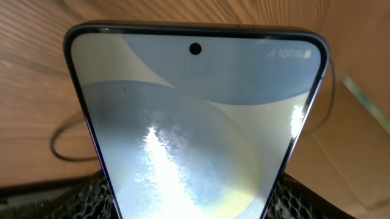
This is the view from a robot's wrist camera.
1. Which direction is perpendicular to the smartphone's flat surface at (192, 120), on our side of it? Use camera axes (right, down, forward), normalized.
(-0.04, 0.49, -0.87)
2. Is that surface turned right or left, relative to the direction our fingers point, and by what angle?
left by 2 degrees
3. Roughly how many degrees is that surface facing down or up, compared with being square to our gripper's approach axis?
down by 3 degrees
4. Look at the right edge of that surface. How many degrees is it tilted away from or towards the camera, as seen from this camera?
towards by 3 degrees
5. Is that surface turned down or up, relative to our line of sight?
down
